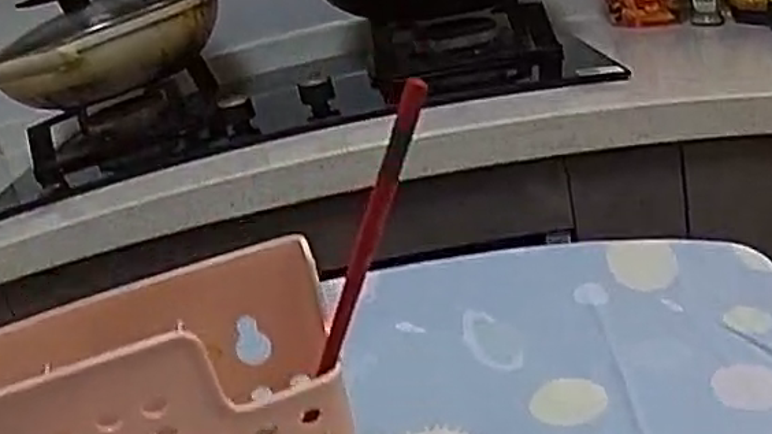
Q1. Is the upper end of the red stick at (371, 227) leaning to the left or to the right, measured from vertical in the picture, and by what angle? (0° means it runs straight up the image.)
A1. 18 degrees right

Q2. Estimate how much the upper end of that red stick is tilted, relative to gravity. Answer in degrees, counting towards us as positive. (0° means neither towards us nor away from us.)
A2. -14

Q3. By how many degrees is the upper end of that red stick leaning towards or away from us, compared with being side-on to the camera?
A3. 6 degrees towards

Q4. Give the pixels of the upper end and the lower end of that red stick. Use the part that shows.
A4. (419, 78) and (322, 376)

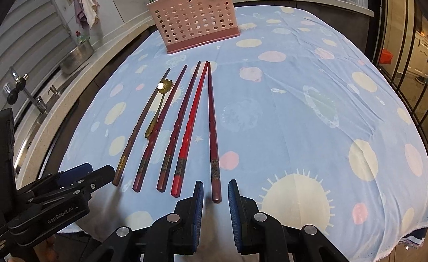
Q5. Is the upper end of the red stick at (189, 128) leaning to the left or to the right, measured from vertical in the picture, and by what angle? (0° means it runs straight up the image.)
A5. 13 degrees right

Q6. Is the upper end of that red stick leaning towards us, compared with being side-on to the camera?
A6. no

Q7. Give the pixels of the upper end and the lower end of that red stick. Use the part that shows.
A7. (207, 61) and (174, 197)

